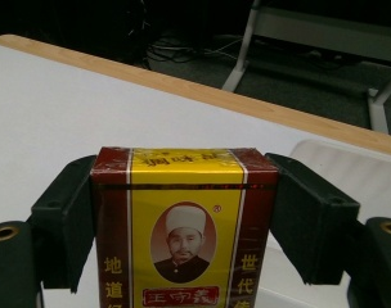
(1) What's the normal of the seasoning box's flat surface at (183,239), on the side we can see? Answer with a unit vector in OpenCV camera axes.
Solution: (0.17, 0.29, -0.94)
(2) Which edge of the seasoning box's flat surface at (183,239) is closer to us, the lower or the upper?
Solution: upper
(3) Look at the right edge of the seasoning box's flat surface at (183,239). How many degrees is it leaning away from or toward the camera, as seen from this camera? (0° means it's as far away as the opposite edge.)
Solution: 9 deg away
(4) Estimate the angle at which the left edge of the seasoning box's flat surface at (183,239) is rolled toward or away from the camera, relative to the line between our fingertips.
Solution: 2 deg toward
